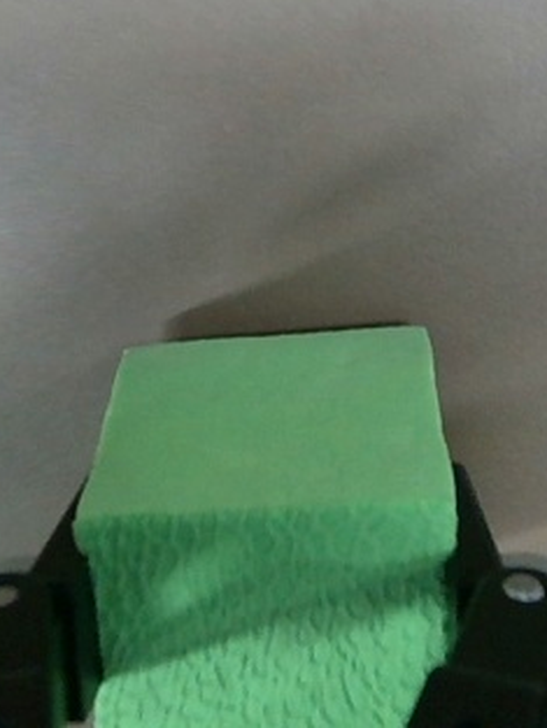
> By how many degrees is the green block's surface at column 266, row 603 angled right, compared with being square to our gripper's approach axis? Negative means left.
-3
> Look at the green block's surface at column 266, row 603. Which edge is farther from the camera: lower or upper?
lower
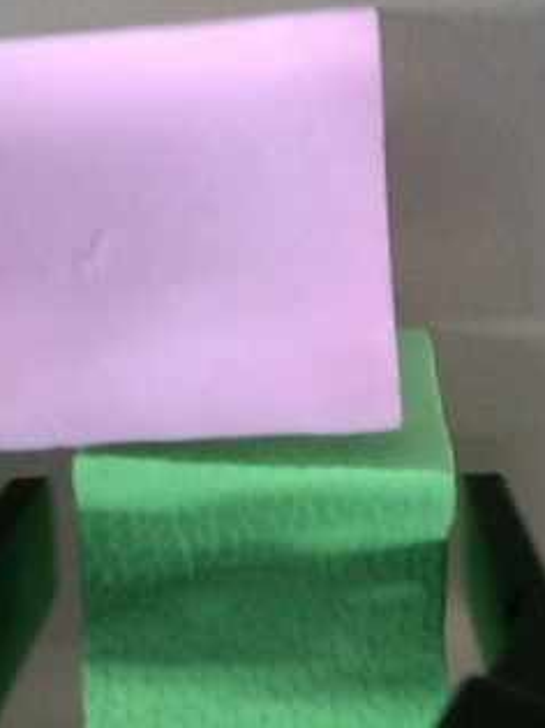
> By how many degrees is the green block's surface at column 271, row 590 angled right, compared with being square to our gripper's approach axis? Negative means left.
-4
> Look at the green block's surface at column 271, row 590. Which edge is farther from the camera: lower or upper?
lower
